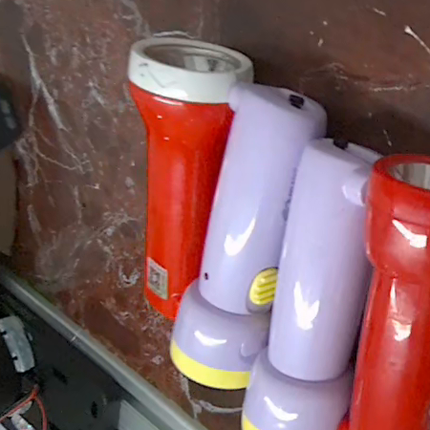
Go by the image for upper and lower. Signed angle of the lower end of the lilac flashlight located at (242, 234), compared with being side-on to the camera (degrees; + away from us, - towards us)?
24
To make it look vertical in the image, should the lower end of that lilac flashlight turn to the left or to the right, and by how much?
Turn it right by 14 deg.
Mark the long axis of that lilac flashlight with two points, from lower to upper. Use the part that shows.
(206, 386) and (278, 86)
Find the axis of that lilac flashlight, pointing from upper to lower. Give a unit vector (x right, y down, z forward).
[-0.21, 0.91, 0.37]
